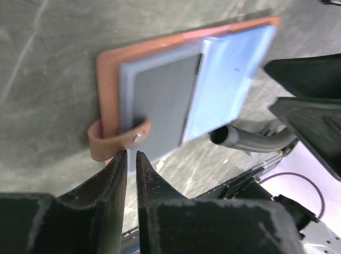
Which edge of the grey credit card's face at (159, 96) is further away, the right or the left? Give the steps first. Normal (right, down, forward): (0.66, 0.55, -0.52)
Result: Right.
